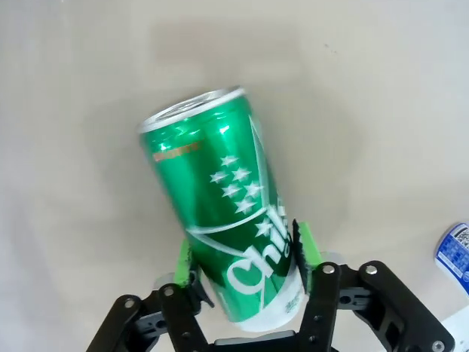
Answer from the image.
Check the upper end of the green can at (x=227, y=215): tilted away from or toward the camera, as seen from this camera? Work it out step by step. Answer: Ends: upper (x=182, y=101); lower (x=274, y=328)
Axis, lower to upper (right, down, forward): [-0.32, -0.88, -0.35]
Result: toward the camera
